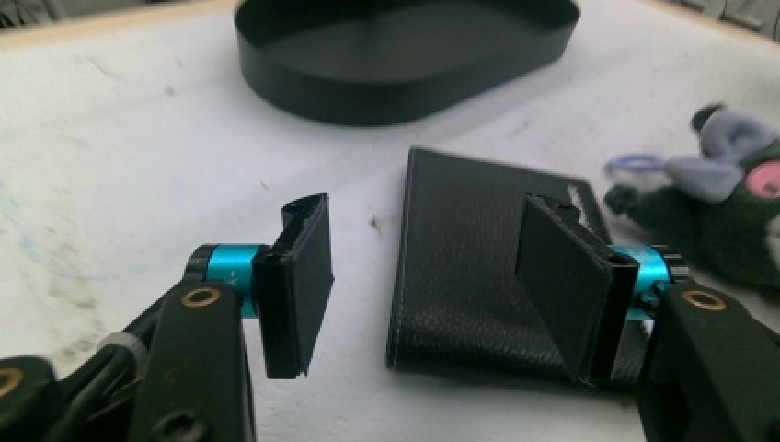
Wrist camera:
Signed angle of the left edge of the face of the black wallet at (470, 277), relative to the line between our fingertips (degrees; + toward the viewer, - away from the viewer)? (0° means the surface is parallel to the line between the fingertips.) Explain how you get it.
Normal (right, down, forward): x=0.13, y=-0.68, z=-0.72
Line between the fingertips: x=1.00, y=0.00, z=0.00
Result: 7
